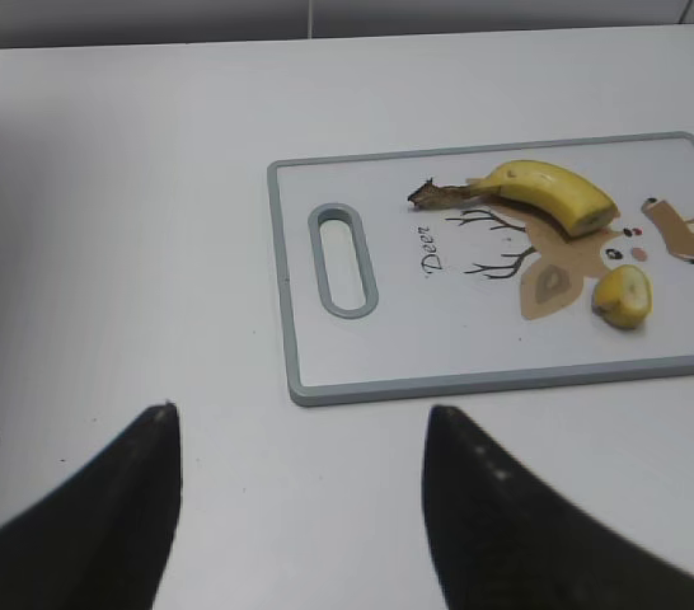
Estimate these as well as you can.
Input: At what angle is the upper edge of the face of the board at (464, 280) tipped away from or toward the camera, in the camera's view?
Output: Away by 41 degrees.
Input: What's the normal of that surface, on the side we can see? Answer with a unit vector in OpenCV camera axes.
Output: (0.06, -0.62, -0.79)
